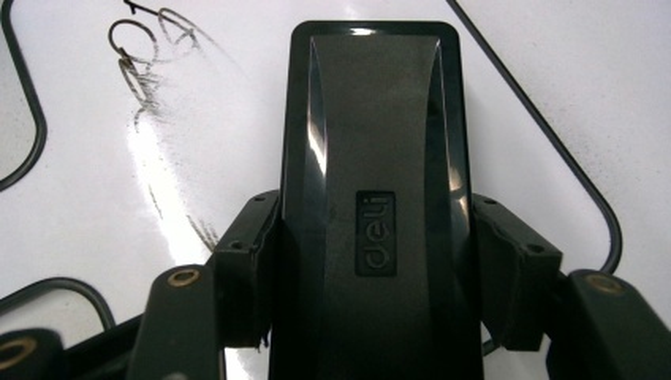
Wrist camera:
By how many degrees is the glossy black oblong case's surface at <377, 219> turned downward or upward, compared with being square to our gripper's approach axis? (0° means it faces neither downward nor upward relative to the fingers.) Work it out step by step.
Normal (right, down, forward): x=-0.05, y=-0.23, z=-0.97
Fingers: x=-0.01, y=-0.31, z=0.95
Result: 31° upward.
